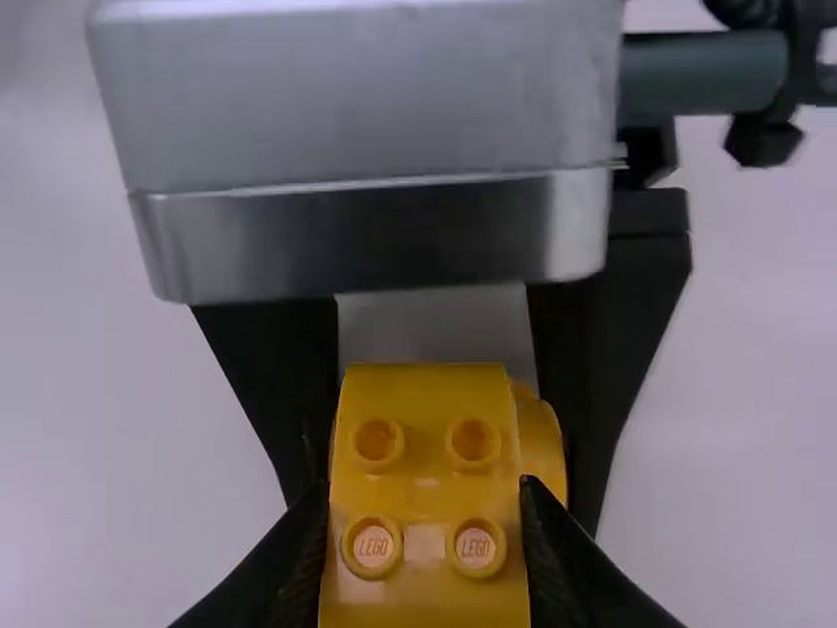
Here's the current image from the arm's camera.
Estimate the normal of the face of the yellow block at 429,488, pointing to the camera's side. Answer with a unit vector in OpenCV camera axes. (-0.02, -0.56, -0.83)
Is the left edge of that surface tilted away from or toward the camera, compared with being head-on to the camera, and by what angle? 0°.
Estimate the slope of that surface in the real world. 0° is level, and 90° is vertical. 1°.
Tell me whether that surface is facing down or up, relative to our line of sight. Up.
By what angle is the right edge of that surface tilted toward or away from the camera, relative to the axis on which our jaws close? 0°.
